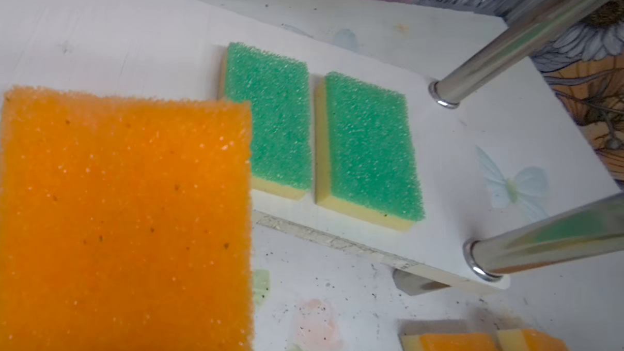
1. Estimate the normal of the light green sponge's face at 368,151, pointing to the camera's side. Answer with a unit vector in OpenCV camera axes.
(0.55, -0.49, -0.68)
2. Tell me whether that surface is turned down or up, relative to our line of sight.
Up
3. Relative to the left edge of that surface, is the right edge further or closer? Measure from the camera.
Further
